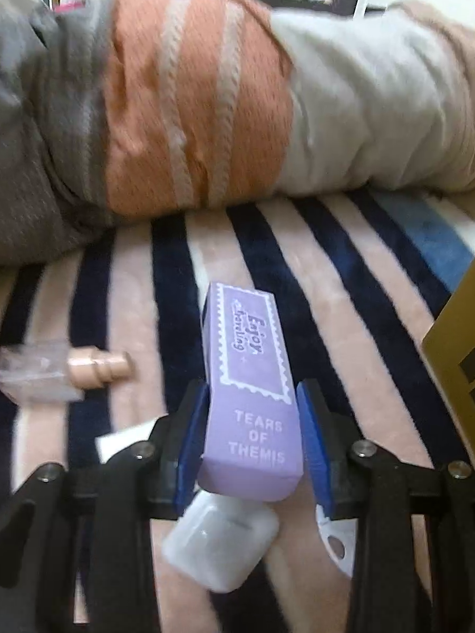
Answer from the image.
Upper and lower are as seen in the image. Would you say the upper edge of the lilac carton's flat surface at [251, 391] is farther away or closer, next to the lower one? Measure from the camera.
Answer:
farther away
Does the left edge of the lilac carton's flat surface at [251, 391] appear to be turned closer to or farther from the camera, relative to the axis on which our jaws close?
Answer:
closer to the camera
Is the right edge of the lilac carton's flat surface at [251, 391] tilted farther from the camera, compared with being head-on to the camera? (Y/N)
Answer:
Y
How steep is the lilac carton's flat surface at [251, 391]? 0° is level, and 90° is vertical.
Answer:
20°
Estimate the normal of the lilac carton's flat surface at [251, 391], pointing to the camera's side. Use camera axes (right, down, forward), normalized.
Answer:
(0.23, -0.78, -0.58)
